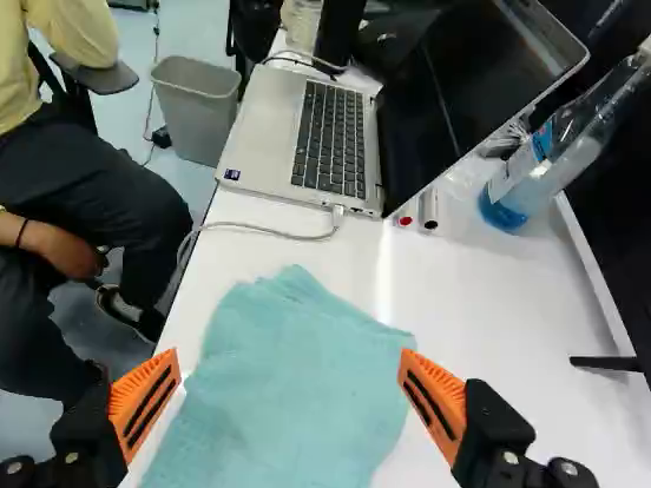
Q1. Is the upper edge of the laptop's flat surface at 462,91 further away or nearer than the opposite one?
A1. further away

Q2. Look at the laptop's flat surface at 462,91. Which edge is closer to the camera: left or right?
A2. right

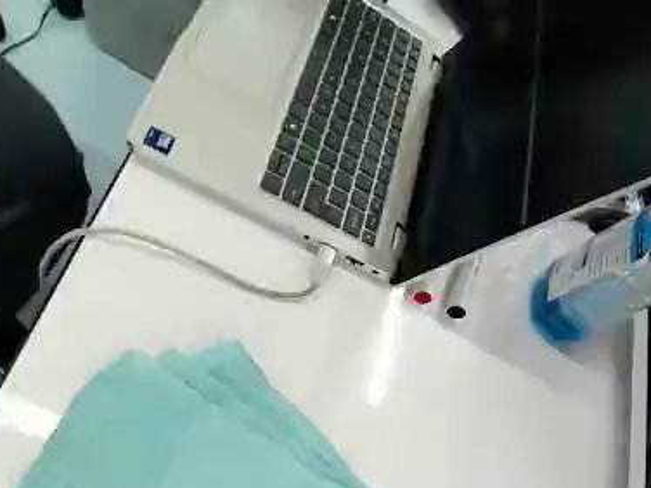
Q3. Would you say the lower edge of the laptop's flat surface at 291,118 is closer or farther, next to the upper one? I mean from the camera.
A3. closer

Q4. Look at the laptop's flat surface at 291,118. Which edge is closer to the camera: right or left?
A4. left

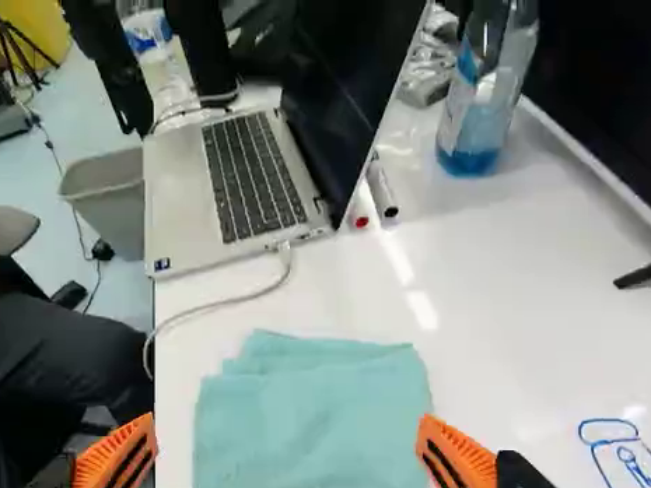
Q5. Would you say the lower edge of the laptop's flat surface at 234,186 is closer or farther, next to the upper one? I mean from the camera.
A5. closer

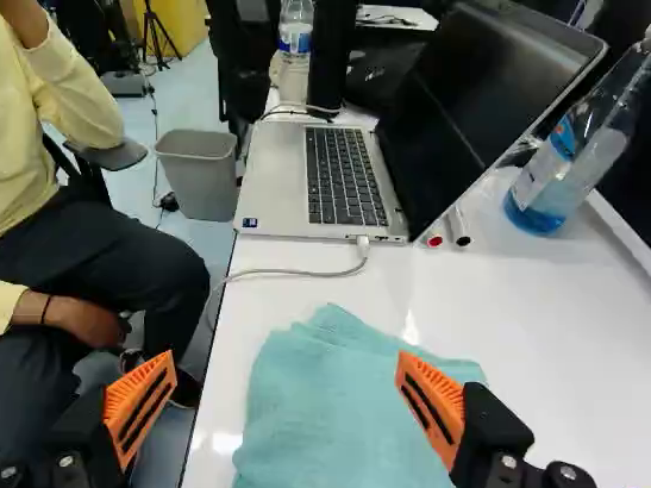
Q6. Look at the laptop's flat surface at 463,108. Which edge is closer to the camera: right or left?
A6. right

